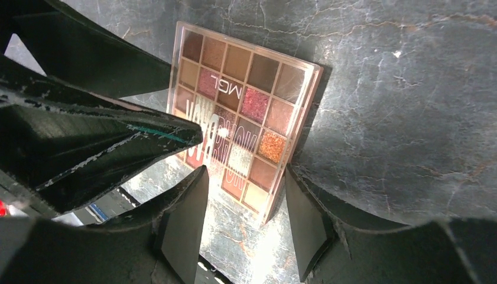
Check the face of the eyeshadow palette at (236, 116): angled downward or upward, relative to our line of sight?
down
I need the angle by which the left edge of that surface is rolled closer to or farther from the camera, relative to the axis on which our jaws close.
34° farther
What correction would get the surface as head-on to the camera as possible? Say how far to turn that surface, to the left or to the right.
turn it 37° right
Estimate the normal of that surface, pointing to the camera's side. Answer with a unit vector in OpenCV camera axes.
[-0.56, 0.20, -0.80]
